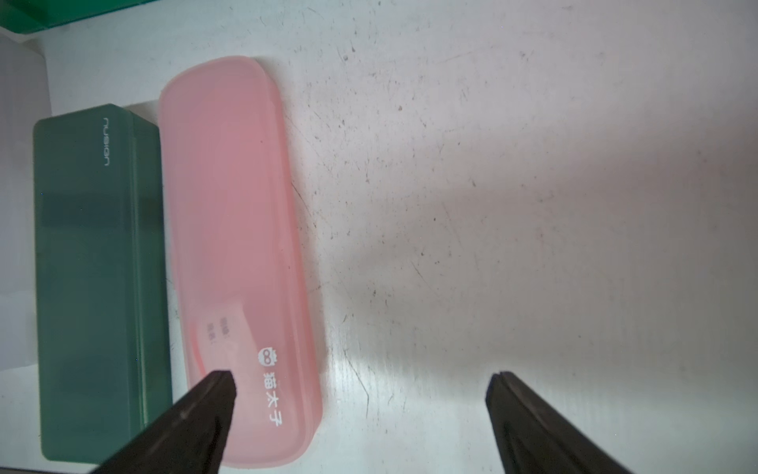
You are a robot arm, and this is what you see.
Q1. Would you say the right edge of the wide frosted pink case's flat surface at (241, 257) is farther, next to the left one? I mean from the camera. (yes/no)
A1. no

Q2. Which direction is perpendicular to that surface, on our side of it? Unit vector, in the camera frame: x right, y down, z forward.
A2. (-0.10, -0.03, -0.99)

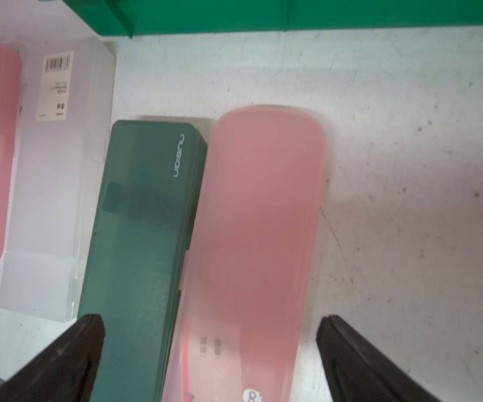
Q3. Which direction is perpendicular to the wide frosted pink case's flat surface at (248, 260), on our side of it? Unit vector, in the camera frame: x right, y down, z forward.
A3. (-0.17, -0.11, -0.98)

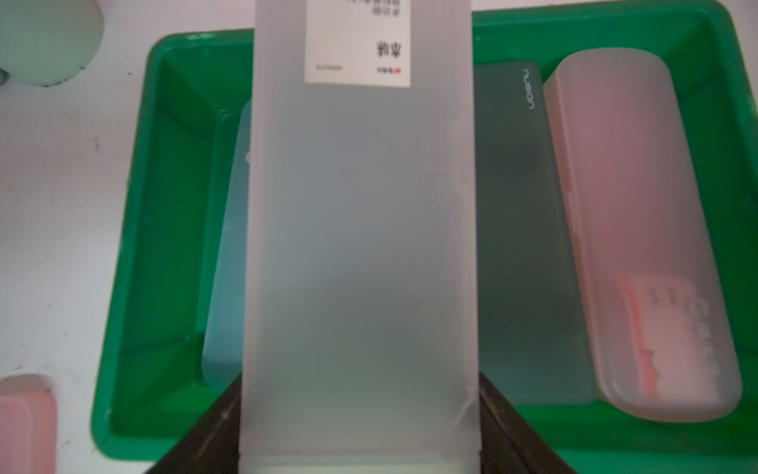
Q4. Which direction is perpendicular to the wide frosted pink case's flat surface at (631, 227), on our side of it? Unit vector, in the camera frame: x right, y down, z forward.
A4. (-0.06, -0.19, -0.98)

